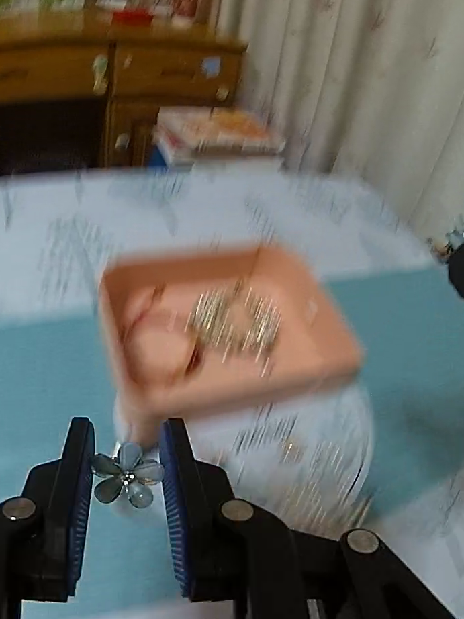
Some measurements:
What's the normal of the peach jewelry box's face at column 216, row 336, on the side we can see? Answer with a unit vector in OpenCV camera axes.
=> [0.26, -0.65, -0.71]
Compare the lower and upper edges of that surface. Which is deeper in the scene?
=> Upper.
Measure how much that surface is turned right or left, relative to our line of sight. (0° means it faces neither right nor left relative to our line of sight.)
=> 17 degrees right.
